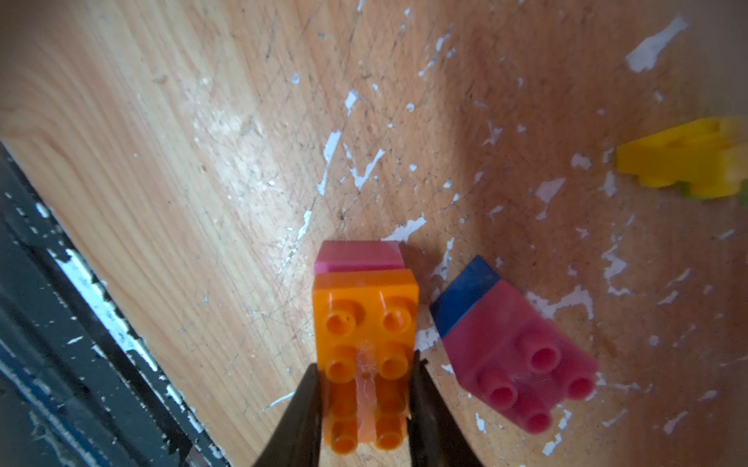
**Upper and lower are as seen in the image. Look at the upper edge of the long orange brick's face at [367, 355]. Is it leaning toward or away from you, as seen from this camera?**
Toward.

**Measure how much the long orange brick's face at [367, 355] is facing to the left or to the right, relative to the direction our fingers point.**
Right by 4°.

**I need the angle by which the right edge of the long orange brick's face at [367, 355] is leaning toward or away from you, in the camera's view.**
Away by 4°.

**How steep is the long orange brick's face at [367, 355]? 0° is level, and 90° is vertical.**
6°.

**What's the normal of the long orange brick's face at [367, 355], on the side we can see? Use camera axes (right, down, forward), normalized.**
(0.08, 0.23, -0.97)

